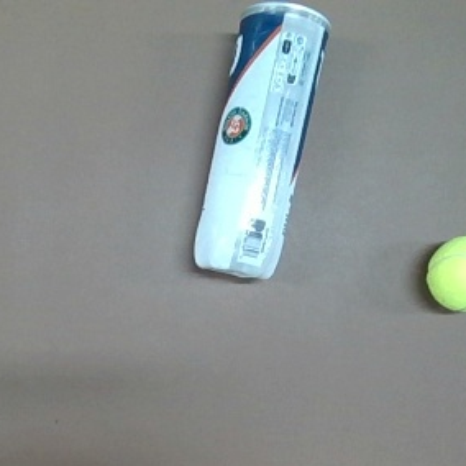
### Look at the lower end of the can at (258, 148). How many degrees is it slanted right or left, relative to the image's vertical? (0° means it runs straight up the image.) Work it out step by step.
Ends: lower (232, 275); upper (288, 2)
Result: left by 11°

